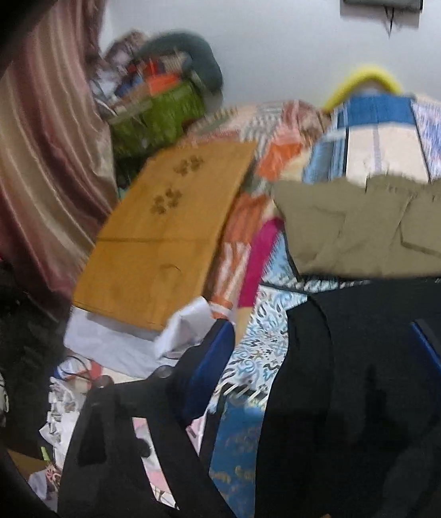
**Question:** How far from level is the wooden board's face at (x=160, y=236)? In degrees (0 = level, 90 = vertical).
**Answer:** 1°

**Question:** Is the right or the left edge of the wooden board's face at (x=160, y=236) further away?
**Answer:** the left edge

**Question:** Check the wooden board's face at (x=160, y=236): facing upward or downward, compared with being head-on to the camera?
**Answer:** upward

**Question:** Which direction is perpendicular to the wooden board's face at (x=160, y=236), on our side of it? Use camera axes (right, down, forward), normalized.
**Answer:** [-0.30, -0.57, -0.77]

